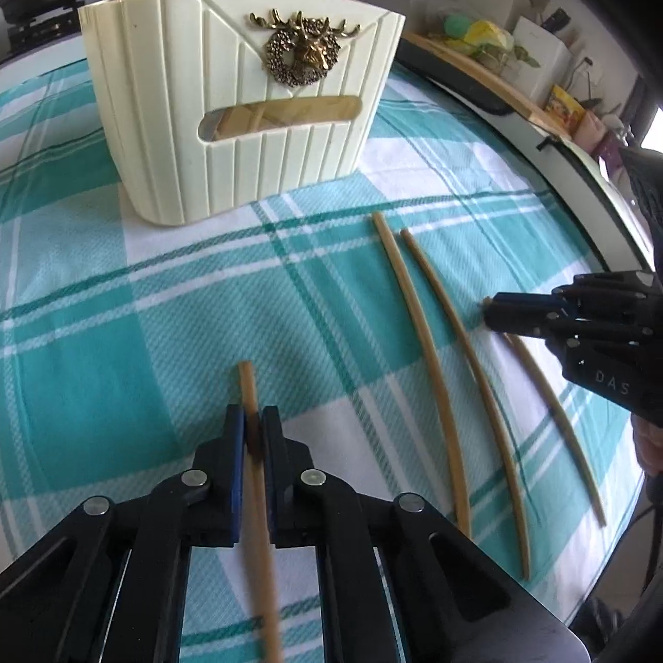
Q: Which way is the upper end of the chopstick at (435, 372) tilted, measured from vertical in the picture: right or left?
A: Left
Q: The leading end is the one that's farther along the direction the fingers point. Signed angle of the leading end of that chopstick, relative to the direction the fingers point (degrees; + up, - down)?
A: 51
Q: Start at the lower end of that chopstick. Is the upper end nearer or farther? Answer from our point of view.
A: Farther
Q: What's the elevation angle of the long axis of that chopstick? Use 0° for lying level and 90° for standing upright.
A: 0 deg
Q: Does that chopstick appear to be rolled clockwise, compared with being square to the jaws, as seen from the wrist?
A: No
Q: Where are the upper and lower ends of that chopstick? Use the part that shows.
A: (374, 212) and (463, 539)
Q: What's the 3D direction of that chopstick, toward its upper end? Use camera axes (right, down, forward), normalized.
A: x=-0.22, y=-0.90, z=0.37
